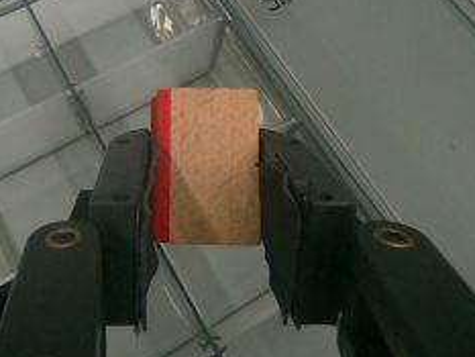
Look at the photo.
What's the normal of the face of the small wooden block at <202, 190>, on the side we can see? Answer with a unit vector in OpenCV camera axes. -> x=0.06, y=0.22, z=-0.97
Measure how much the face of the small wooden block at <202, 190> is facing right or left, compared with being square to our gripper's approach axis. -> Left by 6°.
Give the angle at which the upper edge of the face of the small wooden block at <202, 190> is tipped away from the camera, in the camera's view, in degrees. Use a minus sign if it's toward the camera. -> -14
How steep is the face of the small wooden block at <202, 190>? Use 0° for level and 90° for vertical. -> 27°.
